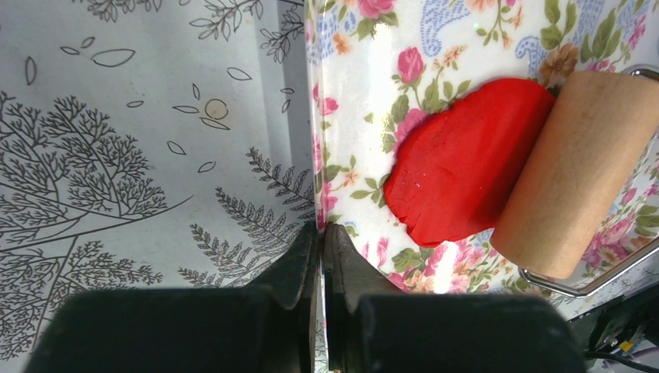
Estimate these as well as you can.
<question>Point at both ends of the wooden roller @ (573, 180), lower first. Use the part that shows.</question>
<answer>(529, 271) and (624, 74)</answer>
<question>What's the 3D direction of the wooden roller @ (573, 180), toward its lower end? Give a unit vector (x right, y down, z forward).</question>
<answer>x=-0.21, y=0.92, z=0.32</answer>
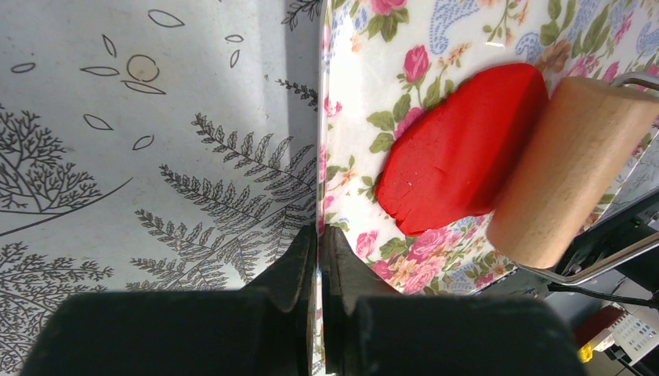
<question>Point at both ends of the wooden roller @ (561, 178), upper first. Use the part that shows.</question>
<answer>(612, 82) and (517, 262)</answer>
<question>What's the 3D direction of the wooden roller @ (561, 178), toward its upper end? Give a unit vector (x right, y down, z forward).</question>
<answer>x=0.12, y=-0.86, z=-0.49</answer>
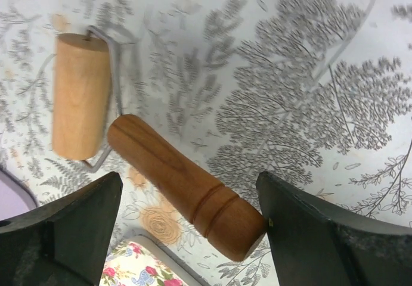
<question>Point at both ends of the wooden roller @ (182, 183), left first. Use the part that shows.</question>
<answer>(114, 121) and (254, 248)</answer>
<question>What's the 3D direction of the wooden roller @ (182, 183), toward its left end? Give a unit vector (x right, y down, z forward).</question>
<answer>x=-0.72, y=-0.55, z=0.42</answer>
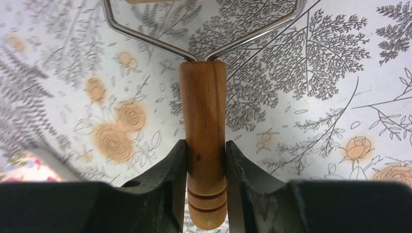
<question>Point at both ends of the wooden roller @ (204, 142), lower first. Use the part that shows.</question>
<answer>(207, 229) and (202, 61)</answer>
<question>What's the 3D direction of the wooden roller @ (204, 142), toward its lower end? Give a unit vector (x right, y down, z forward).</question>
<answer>x=0.03, y=0.97, z=0.24</answer>
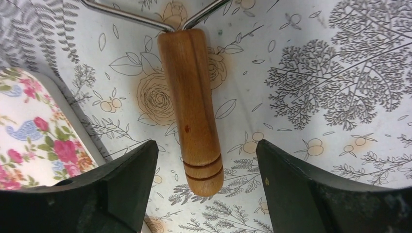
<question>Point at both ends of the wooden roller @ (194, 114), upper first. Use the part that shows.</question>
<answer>(180, 30) and (208, 196)</answer>
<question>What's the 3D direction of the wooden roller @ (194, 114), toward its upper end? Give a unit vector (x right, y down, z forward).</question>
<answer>x=-0.14, y=-0.94, z=-0.32</answer>
